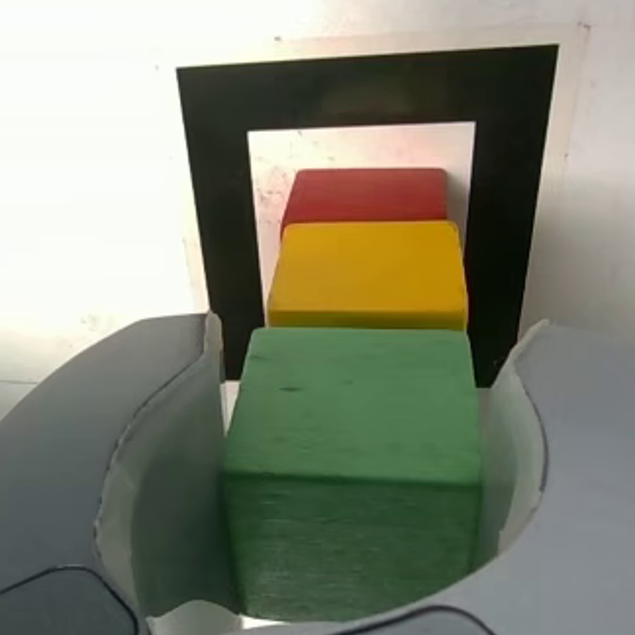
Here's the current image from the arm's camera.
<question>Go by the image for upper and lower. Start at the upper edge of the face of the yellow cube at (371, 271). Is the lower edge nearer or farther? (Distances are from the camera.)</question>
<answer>Nearer.</answer>
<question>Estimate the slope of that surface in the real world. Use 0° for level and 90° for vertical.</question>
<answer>88°.</answer>
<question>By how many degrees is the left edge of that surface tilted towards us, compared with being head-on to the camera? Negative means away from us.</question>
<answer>-1</answer>
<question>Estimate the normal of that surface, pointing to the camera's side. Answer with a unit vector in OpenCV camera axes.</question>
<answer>[-0.05, -0.83, -0.56]</answer>
